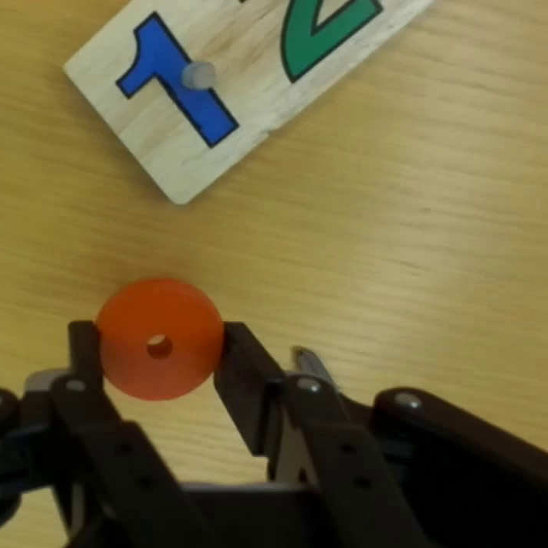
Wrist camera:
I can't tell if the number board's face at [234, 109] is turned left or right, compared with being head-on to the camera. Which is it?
right
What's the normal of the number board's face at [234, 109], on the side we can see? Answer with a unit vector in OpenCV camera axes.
x=0.32, y=0.33, z=-0.89
